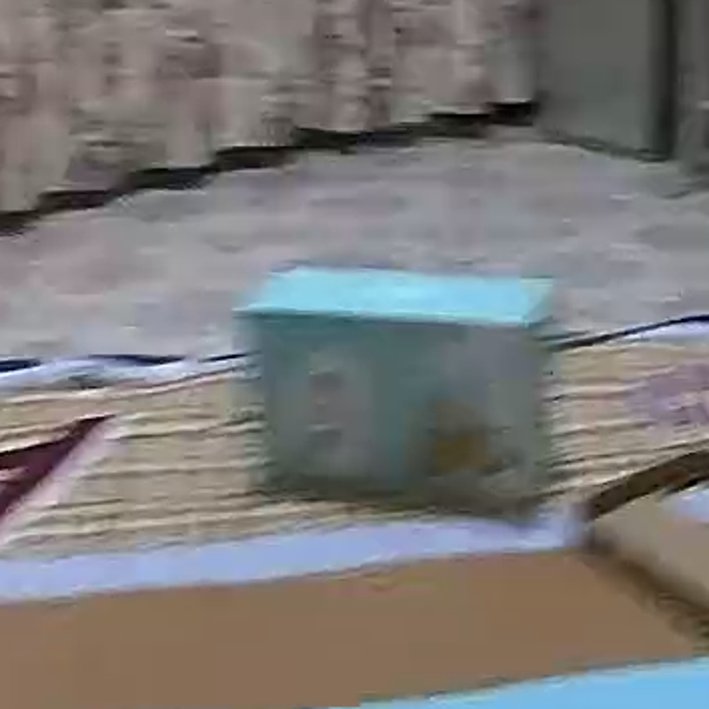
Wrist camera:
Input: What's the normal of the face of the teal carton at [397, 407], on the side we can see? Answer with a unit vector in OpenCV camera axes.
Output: x=-0.33, y=0.32, z=-0.89
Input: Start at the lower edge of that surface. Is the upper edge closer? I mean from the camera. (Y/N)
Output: Y
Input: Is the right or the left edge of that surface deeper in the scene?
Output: Left.
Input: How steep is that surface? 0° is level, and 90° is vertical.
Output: 87°.
